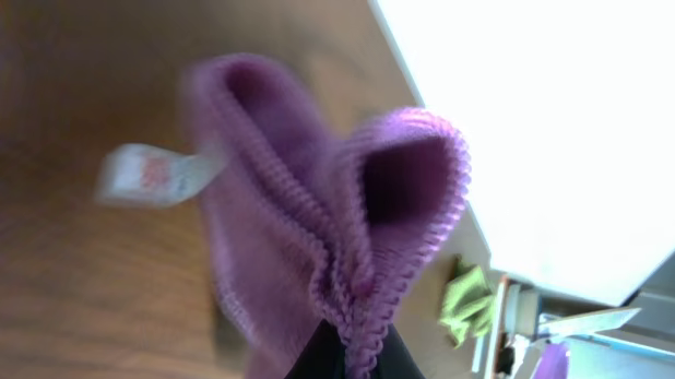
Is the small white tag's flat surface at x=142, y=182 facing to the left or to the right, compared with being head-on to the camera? to the right
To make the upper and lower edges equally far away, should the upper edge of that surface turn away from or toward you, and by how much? turn it 7 deg away from me
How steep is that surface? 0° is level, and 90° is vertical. 2 deg
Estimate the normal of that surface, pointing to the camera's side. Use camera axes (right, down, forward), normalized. x=0.82, y=0.13, z=-0.56
